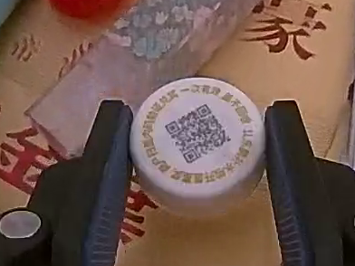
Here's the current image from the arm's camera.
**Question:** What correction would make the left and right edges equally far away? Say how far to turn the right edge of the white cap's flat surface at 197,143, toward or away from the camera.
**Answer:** Turn it away from the camera by 6 deg

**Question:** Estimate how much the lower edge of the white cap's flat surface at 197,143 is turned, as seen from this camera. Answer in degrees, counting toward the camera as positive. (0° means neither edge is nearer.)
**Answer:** 21

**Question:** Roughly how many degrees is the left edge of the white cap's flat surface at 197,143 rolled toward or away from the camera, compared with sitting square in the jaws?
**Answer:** Away from the camera by 5 deg

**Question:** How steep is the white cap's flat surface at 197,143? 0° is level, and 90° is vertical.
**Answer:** 5 deg

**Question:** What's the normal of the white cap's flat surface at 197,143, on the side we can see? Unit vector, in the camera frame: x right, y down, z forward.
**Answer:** (-0.12, -0.38, -0.92)

